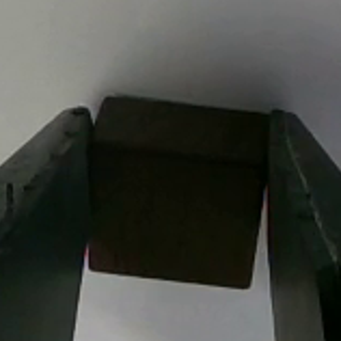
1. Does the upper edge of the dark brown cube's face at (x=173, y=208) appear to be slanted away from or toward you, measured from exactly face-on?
toward me
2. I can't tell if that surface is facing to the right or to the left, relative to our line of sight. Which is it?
to the left
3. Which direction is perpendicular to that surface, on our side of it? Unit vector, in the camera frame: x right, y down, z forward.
(-0.11, 0.65, -0.75)
